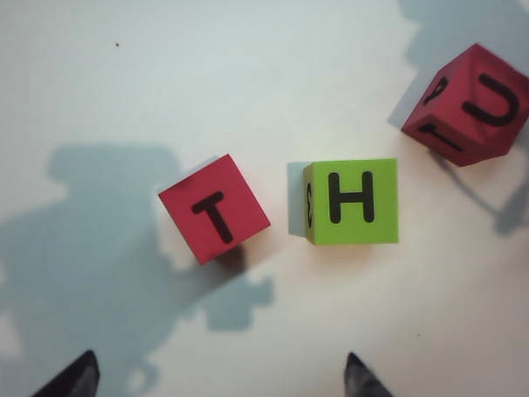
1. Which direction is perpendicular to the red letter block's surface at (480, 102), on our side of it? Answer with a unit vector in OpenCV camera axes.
x=-0.03, y=-0.02, z=-1.00
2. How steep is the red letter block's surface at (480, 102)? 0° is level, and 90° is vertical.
2°
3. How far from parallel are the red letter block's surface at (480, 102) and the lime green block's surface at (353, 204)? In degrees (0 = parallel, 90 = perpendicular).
2°
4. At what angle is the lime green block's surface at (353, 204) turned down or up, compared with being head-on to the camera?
1° up
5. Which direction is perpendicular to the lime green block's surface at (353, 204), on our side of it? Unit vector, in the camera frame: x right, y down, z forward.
x=0.01, y=-0.03, z=-1.00
